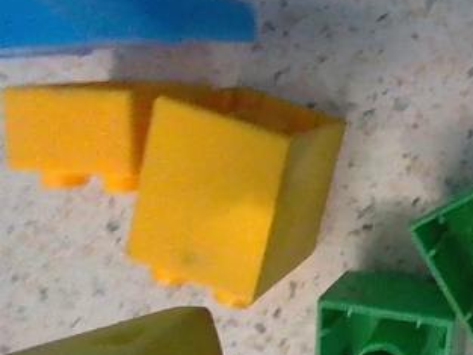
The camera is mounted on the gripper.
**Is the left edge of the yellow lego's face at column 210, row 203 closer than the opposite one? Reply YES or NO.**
NO

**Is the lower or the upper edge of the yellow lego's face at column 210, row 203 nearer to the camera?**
upper

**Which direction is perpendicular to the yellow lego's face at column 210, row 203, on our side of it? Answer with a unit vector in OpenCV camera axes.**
x=-0.49, y=0.21, z=-0.85

